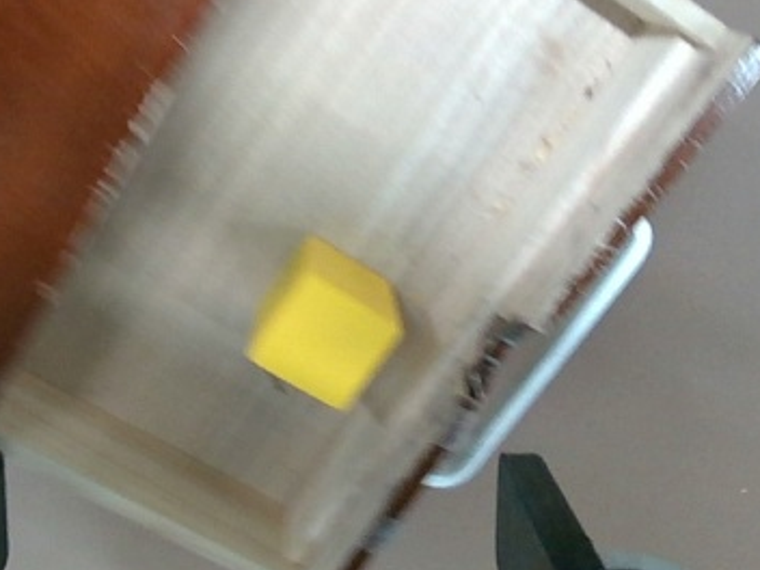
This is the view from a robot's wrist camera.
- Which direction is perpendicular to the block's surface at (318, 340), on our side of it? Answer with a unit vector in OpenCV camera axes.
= [0.03, 0.38, -0.92]
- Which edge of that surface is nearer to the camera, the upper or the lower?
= the upper edge
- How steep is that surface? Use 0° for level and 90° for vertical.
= 0°
